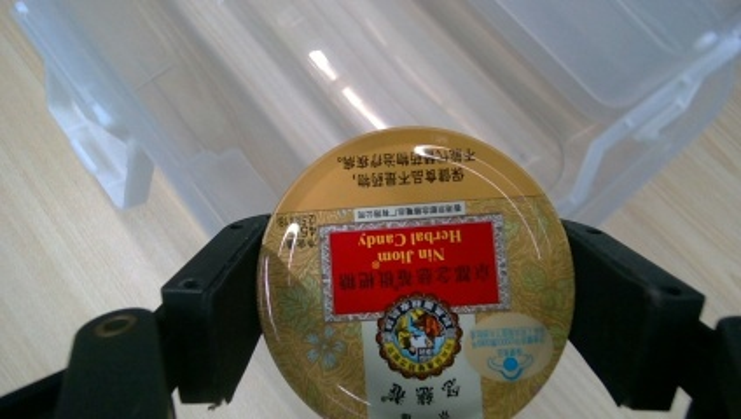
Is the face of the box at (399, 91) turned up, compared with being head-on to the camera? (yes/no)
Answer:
Yes.
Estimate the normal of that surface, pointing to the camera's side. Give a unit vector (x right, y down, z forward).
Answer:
x=0.03, y=-0.20, z=-0.98
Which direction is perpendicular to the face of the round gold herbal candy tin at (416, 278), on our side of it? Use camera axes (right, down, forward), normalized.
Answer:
x=-0.01, y=-0.09, z=-1.00
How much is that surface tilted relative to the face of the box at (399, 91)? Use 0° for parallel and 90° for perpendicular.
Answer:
7°.
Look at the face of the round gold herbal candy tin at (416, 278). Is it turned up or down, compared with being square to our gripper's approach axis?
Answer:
Up.
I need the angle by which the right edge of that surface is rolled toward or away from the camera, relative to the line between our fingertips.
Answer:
Toward the camera by 1°.
